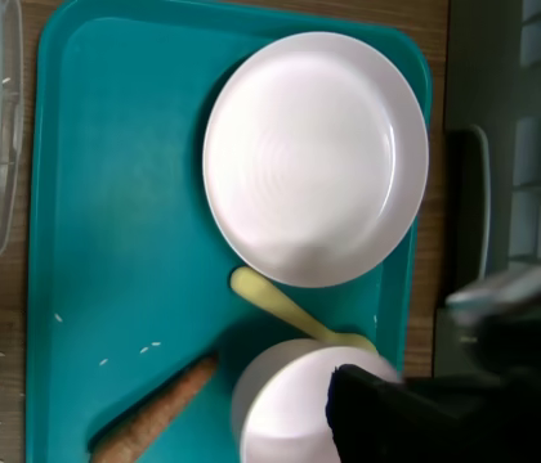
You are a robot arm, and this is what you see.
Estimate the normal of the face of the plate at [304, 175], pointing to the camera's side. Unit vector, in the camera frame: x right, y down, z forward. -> x=0.49, y=0.09, z=-0.87
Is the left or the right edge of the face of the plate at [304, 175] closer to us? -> The left edge.
